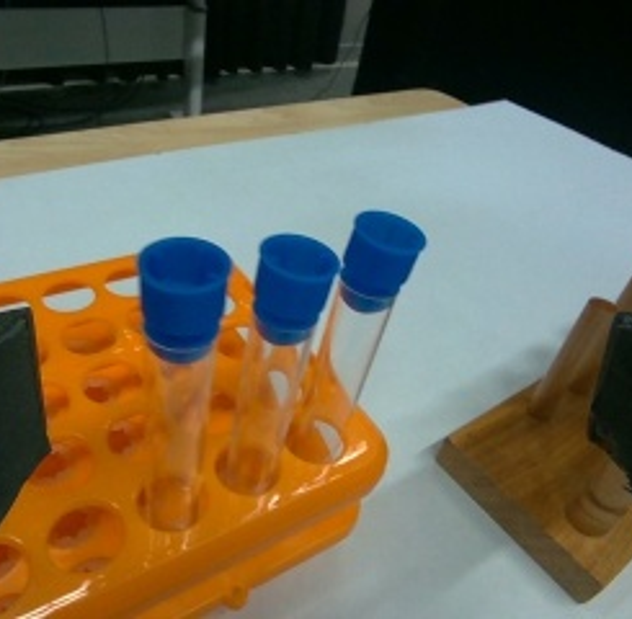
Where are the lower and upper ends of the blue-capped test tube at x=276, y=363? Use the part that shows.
x=247, y=494 and x=304, y=236
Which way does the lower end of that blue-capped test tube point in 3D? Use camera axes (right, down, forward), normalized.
[-0.20, 0.75, 0.64]
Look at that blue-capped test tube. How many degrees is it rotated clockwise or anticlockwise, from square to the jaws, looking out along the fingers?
Clockwise by 8°.
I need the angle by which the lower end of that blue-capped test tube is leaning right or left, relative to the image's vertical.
Left by 12°.
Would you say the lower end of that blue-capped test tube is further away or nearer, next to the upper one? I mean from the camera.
Further away.
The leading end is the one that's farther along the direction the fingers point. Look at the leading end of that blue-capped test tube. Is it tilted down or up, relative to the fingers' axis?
Down.
